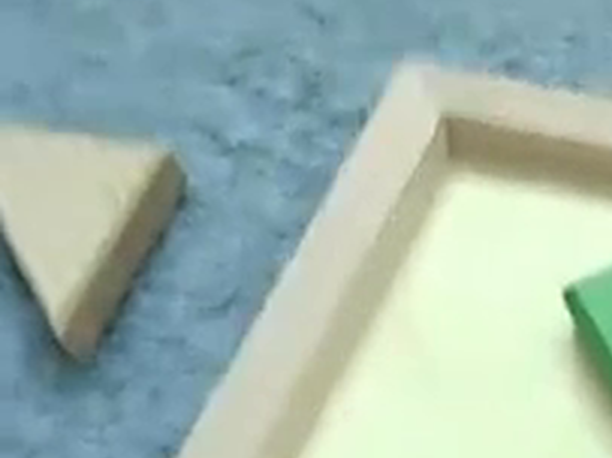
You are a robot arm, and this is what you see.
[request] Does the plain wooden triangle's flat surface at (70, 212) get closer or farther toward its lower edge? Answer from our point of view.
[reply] Closer.
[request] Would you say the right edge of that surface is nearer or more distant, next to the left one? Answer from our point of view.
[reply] Nearer.
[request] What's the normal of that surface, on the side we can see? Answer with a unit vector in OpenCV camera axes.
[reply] x=-0.29, y=-0.62, z=-0.73
